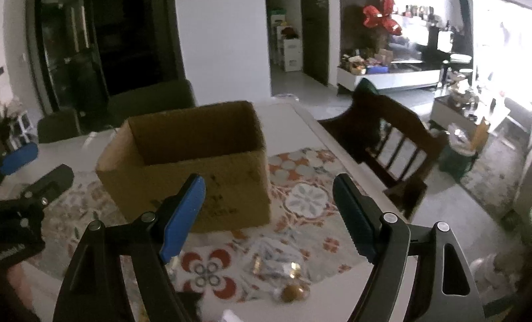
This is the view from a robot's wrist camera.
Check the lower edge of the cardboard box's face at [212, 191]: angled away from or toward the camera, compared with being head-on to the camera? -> Away from the camera
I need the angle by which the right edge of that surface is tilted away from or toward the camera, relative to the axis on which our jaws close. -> Away from the camera by 12°
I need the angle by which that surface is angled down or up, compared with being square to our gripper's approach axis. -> Down by 14°
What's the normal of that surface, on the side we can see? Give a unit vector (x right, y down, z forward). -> (0.19, 0.64, -0.75)
